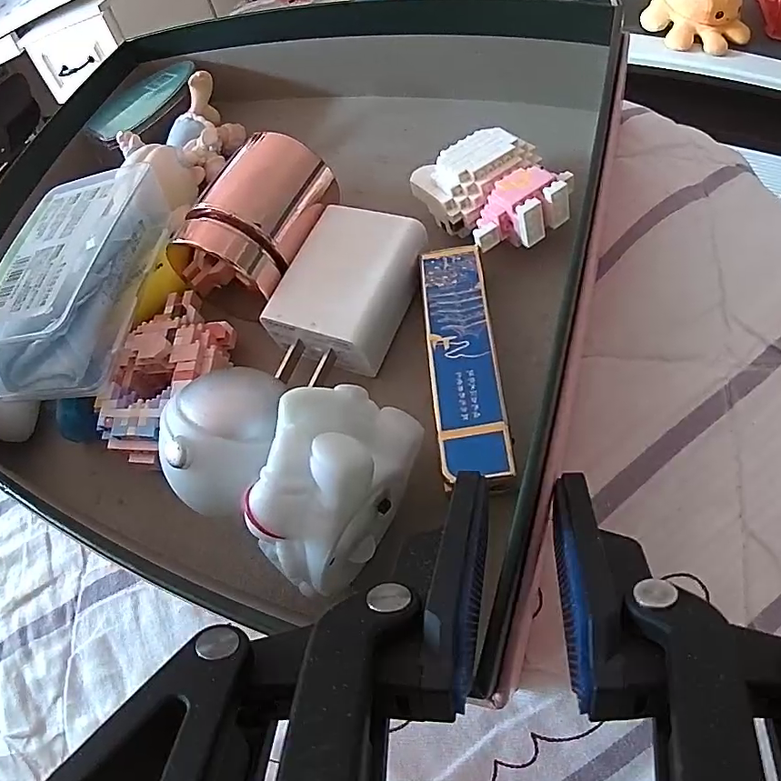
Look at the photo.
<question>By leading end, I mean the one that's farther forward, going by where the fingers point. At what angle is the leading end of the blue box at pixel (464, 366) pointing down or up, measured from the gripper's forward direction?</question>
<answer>up by 46 degrees</answer>
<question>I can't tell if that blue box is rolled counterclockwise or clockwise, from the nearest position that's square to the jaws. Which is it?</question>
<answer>counterclockwise</answer>
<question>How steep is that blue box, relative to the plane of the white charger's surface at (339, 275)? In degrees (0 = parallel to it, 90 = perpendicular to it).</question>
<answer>1 degree</answer>
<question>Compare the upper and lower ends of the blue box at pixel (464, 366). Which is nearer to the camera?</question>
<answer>the lower end</answer>
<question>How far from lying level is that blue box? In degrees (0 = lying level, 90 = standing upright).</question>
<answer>0 degrees</answer>
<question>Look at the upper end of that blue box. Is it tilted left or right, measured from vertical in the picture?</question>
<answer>left</answer>
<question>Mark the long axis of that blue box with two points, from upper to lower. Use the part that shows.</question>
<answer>(445, 249) and (485, 483)</answer>
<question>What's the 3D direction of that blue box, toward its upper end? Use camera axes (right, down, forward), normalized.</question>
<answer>x=-0.09, y=-0.89, z=0.46</answer>
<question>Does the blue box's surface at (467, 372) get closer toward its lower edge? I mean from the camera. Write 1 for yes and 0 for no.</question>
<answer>1</answer>
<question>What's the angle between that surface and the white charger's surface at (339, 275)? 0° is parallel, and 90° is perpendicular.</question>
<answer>1 degree</answer>
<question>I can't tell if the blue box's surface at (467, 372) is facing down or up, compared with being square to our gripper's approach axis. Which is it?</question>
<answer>up</answer>
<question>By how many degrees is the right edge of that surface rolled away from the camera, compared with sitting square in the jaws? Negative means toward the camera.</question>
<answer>-2</answer>
